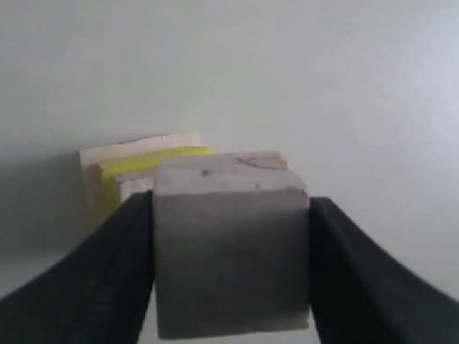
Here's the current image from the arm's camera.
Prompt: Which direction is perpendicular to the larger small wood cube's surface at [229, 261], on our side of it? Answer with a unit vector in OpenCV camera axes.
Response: (0.06, 0.26, -0.96)

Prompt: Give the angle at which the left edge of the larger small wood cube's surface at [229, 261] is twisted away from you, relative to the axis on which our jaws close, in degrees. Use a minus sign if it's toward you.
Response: -3

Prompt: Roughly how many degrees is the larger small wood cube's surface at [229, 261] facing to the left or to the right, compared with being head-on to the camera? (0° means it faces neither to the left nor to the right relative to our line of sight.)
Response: right by 4 degrees

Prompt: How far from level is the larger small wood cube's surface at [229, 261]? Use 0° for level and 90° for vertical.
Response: 18 degrees

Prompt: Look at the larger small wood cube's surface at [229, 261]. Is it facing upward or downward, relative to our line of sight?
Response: down

